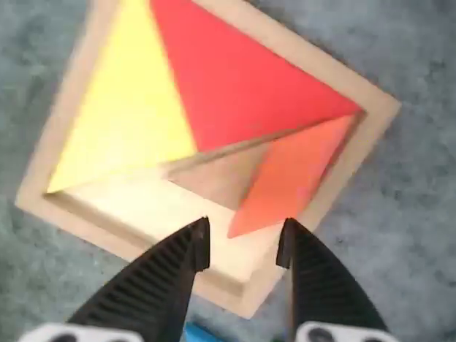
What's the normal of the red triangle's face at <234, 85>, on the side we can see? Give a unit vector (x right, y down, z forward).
x=0.00, y=0.25, z=-0.97
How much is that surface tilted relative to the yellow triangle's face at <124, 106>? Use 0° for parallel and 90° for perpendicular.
2°
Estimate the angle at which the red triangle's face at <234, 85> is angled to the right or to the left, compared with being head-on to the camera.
To the right by 1°
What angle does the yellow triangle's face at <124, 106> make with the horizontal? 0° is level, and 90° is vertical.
2°
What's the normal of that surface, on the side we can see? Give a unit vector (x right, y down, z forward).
x=-0.03, y=0.26, z=-0.96
